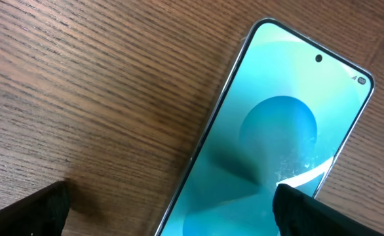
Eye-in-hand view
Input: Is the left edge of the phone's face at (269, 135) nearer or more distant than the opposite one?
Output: Nearer.
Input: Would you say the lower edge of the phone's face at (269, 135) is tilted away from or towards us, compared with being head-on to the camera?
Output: Away from us.
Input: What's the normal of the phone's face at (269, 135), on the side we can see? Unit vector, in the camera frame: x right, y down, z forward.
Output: x=0.17, y=0.21, z=-0.96
